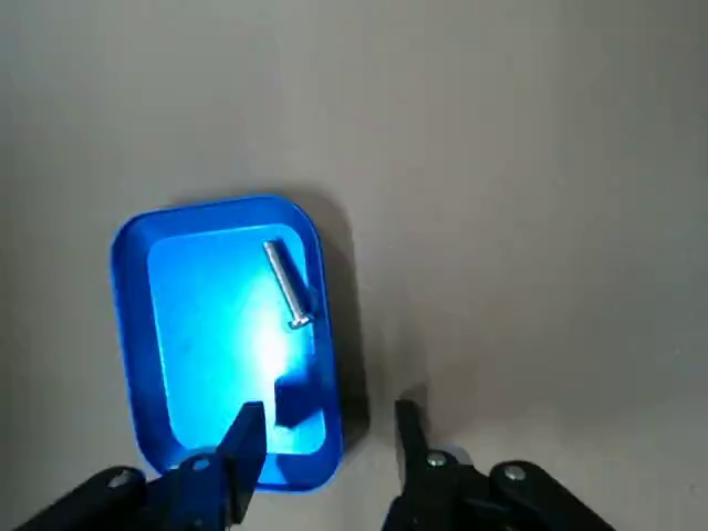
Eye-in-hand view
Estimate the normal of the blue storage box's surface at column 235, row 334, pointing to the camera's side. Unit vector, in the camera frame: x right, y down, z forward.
(-0.27, 0.08, -0.96)
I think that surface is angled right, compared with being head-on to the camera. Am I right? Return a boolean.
false
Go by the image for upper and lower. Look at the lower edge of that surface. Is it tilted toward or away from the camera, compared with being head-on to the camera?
away
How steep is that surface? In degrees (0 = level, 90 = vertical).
0°
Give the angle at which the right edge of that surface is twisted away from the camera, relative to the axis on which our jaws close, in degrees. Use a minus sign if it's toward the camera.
-15
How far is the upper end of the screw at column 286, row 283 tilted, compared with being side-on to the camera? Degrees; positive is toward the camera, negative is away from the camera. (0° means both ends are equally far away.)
-6
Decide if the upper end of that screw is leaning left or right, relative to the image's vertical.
left
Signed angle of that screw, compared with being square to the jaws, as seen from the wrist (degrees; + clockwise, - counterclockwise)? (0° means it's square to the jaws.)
-23
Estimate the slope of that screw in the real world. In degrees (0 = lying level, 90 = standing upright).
3°
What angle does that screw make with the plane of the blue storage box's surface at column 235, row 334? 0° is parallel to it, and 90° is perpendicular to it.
3°
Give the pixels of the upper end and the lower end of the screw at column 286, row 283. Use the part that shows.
column 268, row 240 and column 303, row 325
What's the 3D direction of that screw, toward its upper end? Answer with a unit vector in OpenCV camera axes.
(-0.39, -0.92, 0.08)
